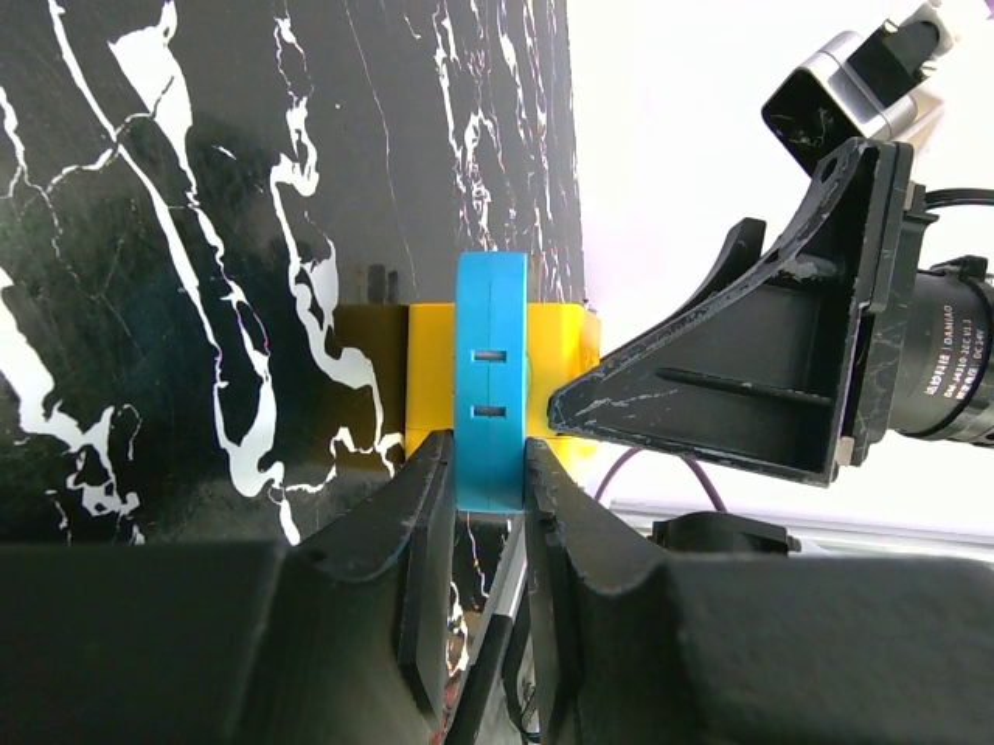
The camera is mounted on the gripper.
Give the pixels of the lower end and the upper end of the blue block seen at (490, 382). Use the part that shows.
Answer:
(491, 512) and (489, 252)
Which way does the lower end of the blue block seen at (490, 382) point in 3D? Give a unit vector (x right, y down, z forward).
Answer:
x=0.01, y=1.00, z=-0.03
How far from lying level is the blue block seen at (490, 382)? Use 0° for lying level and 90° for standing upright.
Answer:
3°
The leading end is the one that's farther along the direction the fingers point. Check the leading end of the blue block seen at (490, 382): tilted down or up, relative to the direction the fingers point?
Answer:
up
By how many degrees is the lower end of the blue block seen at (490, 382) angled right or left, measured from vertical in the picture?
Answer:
0°
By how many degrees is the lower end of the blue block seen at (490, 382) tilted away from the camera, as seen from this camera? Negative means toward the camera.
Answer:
-1
